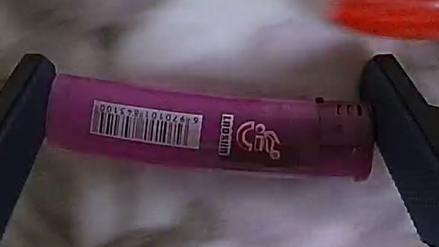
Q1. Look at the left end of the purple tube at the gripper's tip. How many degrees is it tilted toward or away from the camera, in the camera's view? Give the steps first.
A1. Ends: left (47, 109); right (373, 141)
Axis, right to left (right, down, forward): x=-0.99, y=-0.10, z=0.02
Result: Away from the camera by 3°.

